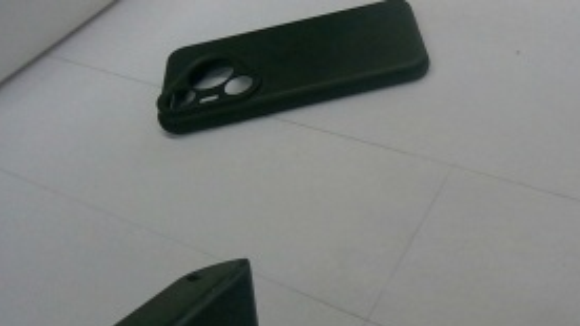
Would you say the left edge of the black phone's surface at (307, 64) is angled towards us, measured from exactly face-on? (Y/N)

N

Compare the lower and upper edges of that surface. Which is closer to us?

The lower edge

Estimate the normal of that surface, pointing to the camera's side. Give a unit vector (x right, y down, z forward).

x=-0.34, y=-0.65, z=-0.68

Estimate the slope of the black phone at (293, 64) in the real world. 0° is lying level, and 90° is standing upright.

0 deg

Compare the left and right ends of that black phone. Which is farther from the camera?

The left end

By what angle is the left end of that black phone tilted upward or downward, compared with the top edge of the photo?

Downward by 12 deg

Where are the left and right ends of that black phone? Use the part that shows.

(148, 96) and (423, 36)

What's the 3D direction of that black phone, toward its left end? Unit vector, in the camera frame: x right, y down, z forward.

x=-0.94, y=0.24, z=0.24

